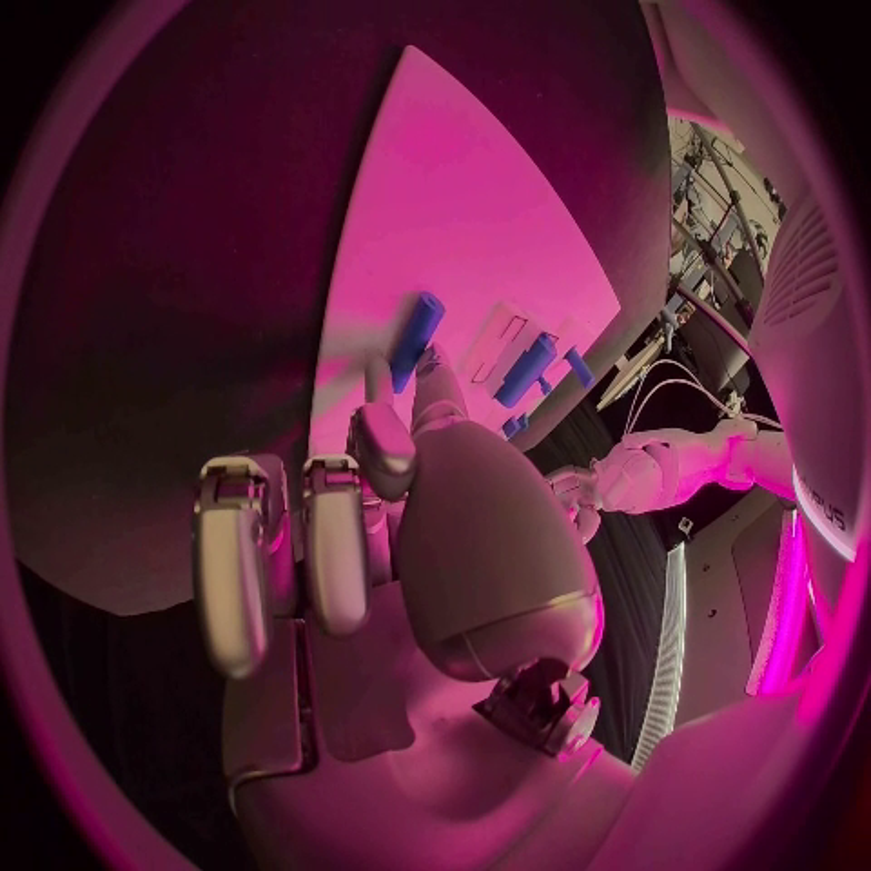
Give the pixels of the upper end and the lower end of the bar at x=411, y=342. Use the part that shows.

x=432, y=295 and x=391, y=389

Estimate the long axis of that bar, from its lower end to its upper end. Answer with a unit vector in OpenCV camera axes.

[0.46, -0.55, -0.69]

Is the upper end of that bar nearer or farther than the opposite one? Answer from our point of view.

nearer

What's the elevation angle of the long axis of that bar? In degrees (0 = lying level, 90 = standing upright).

1°

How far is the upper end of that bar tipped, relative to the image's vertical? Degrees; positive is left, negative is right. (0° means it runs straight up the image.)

-24

